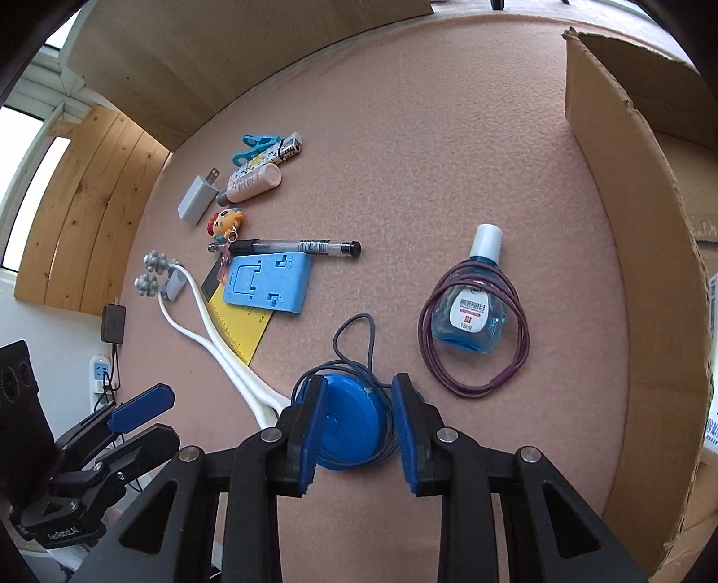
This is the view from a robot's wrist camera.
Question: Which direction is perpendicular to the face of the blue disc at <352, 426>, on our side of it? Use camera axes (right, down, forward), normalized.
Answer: (-0.44, -0.19, -0.88)

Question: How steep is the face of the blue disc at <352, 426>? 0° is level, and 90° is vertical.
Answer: 3°

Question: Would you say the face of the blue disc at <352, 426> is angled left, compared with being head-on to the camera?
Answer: yes

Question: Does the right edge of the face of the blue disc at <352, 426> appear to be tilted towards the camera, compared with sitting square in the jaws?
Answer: yes

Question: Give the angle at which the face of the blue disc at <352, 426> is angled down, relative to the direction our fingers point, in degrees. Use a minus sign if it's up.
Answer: -23

